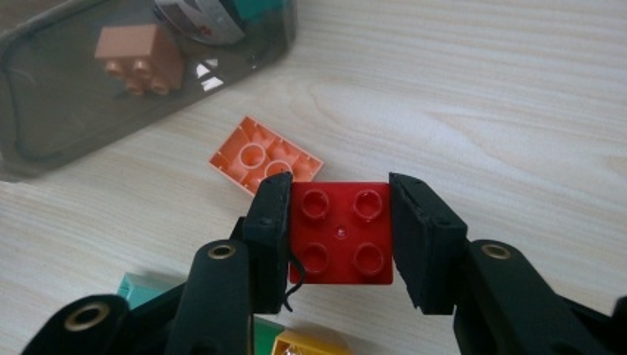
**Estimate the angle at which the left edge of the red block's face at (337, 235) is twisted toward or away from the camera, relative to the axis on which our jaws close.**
away by 2°

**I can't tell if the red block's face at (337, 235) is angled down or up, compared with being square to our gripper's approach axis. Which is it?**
up

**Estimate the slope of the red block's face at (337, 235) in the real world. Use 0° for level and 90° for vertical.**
8°

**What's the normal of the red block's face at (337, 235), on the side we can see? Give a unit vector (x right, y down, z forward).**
x=-0.02, y=-0.20, z=-0.98

